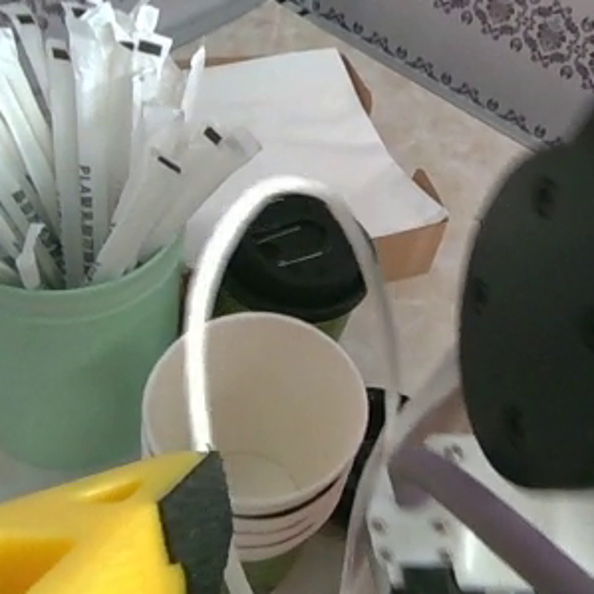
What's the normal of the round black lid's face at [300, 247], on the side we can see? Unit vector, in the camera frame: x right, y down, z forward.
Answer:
x=0.16, y=-0.62, z=-0.77
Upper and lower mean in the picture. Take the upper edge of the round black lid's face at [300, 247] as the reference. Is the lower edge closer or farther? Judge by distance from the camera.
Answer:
closer
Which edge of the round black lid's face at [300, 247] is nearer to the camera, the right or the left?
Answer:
left
